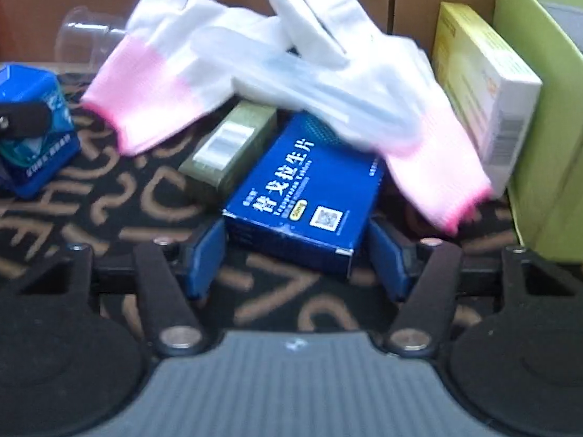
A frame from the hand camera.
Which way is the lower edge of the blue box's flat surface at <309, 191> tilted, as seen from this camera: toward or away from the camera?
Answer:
Toward.
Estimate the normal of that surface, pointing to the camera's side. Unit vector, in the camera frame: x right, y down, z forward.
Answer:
x=-0.01, y=-0.64, z=-0.77
